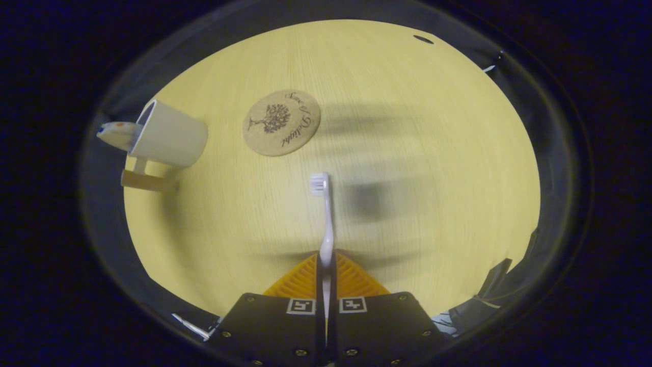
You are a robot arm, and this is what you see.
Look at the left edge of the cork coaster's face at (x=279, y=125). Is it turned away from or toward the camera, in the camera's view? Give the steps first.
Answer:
Normal (right, down, forward): [-0.10, -0.12, -0.99]
Result: away
